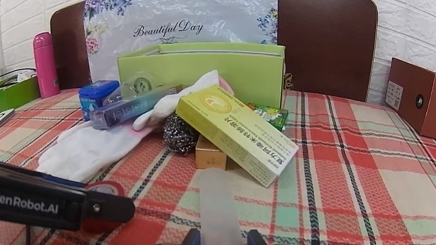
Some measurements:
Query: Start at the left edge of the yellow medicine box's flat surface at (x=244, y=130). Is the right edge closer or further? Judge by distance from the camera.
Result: further
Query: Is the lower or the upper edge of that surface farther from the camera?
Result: the upper edge
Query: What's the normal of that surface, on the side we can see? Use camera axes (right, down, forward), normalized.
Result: (0.37, -0.74, -0.57)
